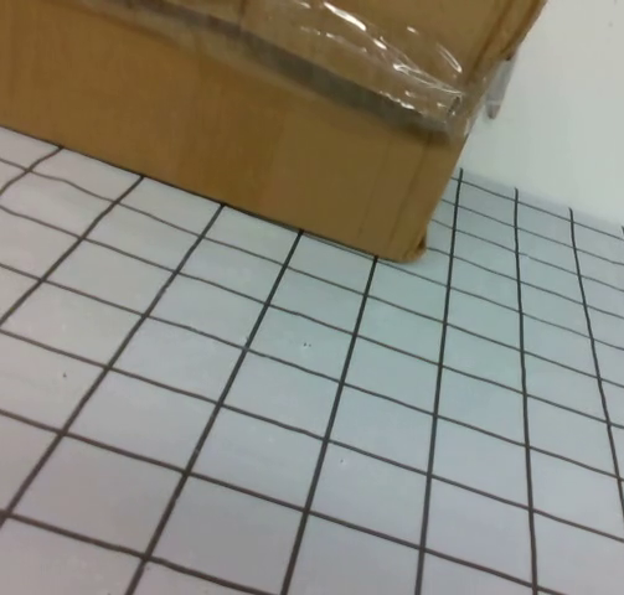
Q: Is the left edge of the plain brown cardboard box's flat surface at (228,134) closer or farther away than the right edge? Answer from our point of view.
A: farther away
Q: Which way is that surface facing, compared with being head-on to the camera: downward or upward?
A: down
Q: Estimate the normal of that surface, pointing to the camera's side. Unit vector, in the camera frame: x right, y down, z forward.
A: (-0.18, 0.62, -0.76)
